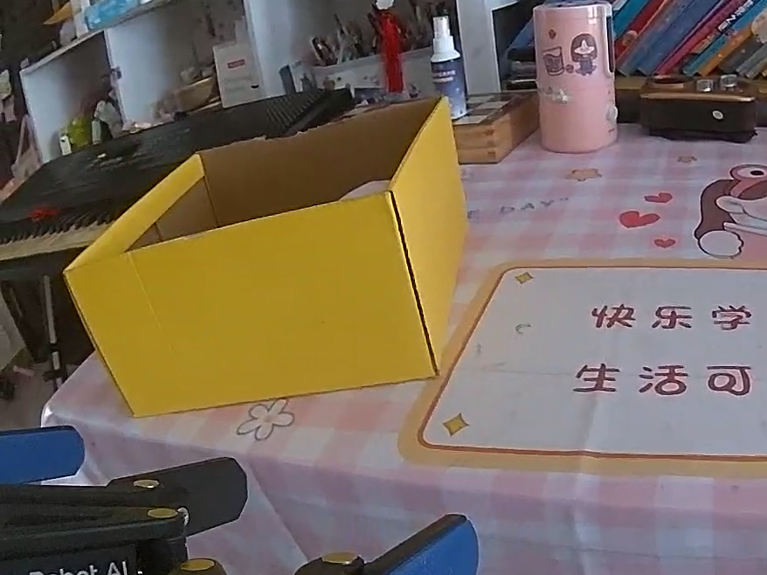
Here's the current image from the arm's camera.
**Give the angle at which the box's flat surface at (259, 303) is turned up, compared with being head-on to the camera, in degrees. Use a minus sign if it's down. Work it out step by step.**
Normal (right, down, forward): [-0.16, 0.52, -0.84]
Result: -35

